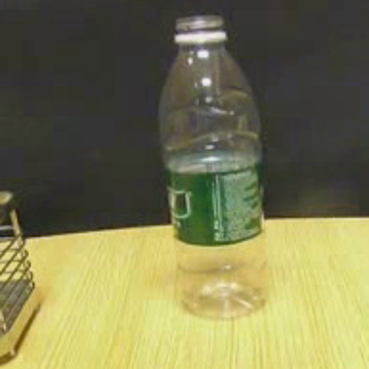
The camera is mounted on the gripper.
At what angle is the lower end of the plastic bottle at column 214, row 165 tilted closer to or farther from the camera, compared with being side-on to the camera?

farther from the camera by 8 degrees

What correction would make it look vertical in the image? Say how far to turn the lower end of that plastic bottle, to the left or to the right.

turn it to the left by 5 degrees

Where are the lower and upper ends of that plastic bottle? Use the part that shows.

column 227, row 318 and column 199, row 15

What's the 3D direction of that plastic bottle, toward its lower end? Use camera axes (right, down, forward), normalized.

(0.09, 0.98, 0.16)

